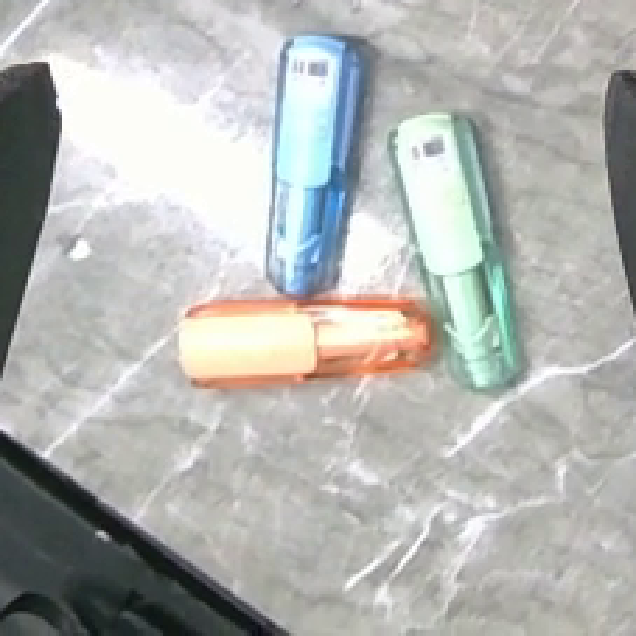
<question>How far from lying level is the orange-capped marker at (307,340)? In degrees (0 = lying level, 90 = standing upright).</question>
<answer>3°</answer>
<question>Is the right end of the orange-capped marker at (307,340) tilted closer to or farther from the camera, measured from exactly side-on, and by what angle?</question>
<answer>20° closer to the camera</answer>
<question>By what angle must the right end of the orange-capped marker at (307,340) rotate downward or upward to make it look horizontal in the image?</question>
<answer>turn it 5° downward</answer>
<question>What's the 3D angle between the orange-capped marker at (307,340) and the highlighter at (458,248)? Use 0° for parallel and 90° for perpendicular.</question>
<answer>85°</answer>
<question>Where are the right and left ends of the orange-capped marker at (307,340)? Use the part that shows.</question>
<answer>(432,330) and (180,350)</answer>
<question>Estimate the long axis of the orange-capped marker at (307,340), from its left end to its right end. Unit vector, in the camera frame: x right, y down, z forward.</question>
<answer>x=0.94, y=-0.07, z=-0.32</answer>
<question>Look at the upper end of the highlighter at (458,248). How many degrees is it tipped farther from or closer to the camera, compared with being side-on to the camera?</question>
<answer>7° closer to the camera</answer>
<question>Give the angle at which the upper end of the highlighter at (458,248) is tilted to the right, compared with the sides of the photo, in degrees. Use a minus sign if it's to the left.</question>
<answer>-13</answer>
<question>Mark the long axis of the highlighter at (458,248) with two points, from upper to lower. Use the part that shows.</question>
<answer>(428,114) and (491,390)</answer>
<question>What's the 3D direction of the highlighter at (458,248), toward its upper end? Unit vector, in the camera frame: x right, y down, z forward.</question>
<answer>x=-0.22, y=-0.97, z=-0.14</answer>
